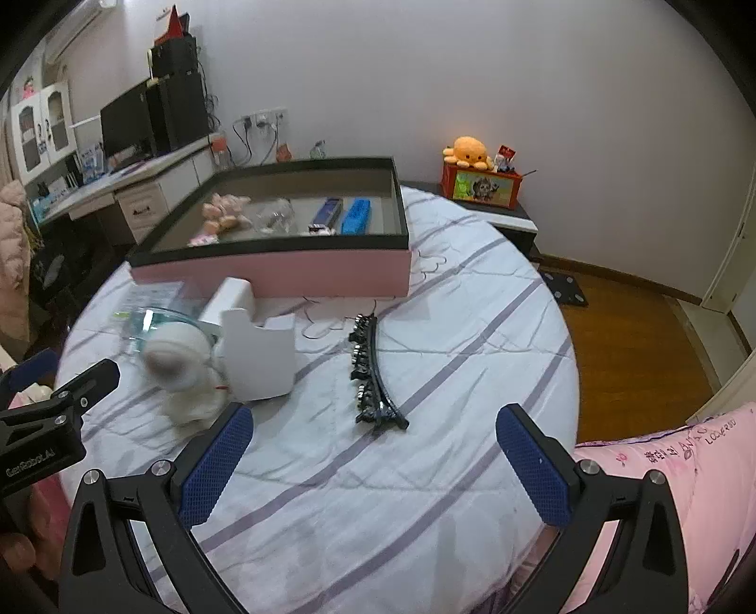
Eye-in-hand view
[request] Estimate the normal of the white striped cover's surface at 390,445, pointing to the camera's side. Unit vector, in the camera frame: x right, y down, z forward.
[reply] (0.01, -0.72, -0.69)
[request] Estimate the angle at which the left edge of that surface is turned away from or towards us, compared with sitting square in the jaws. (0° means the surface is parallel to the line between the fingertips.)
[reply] Away from us by 1°.
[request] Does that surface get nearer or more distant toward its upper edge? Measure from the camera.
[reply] More distant.
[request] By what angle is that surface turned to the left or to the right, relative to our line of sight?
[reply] To the right by 3°.
